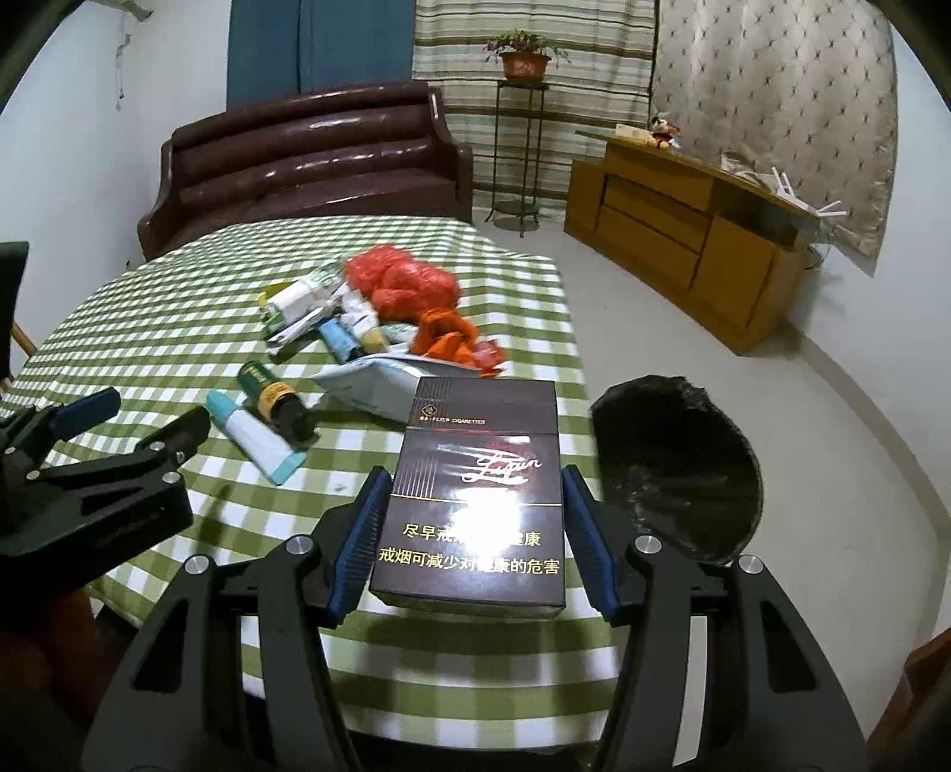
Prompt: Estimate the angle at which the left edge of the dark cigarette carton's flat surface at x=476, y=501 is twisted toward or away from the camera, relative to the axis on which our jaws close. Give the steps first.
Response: Normal (right, down, forward): (-0.05, -0.74, -0.67)
Line between the fingertips: (1.00, 0.00, 0.00)
Result: 3° away from the camera

